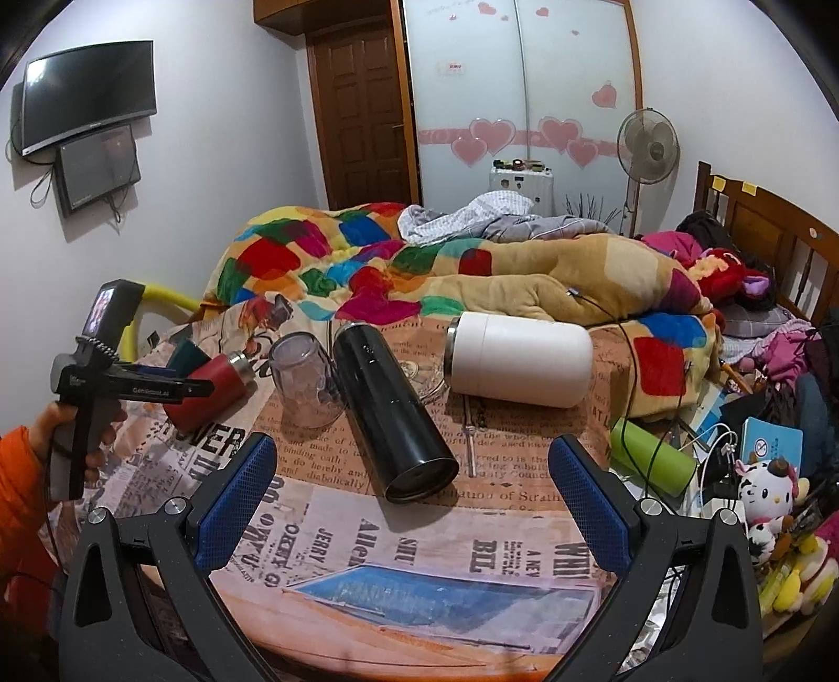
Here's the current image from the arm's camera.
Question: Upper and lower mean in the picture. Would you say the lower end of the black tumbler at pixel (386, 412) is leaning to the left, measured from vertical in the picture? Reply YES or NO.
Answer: NO

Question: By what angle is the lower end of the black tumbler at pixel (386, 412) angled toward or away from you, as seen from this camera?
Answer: 43 degrees toward me

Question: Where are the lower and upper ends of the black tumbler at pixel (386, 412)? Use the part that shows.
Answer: (427, 496) and (347, 325)

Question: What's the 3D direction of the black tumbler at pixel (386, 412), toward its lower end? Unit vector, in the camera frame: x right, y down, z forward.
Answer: [0.40, 0.56, -0.73]

